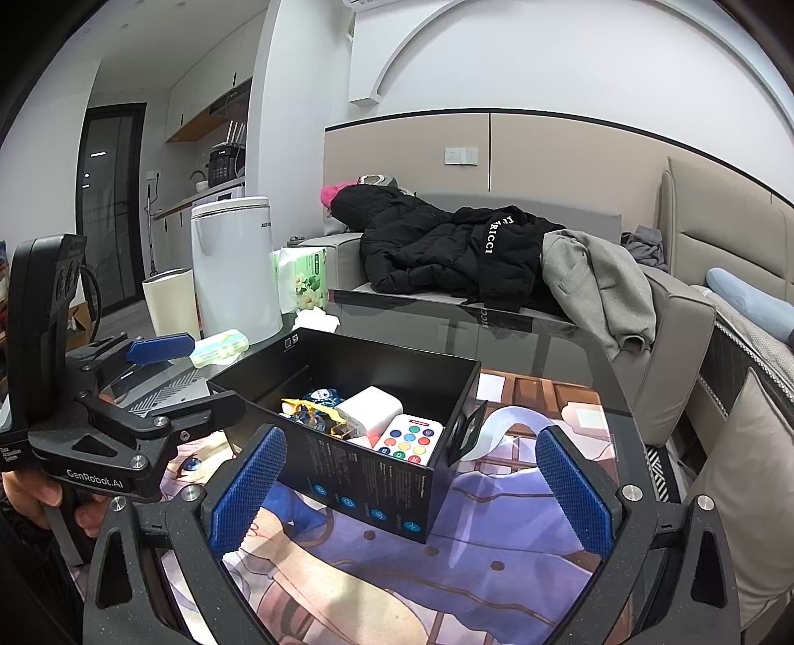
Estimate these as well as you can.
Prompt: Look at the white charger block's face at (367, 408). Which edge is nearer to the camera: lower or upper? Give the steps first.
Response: Normal (right, down, forward): x=0.01, y=-0.93, z=-0.38
Result: the lower edge

